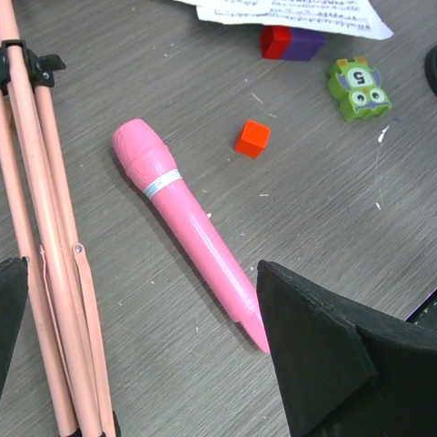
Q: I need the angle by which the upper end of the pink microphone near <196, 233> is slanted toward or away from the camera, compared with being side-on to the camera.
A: away by 2 degrees
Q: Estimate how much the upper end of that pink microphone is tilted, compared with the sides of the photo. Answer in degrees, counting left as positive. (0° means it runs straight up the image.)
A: 33
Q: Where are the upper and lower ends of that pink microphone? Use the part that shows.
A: <123, 124> and <272, 350>
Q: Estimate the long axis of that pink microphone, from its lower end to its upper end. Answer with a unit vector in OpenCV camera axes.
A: (-0.55, -0.83, 0.03)
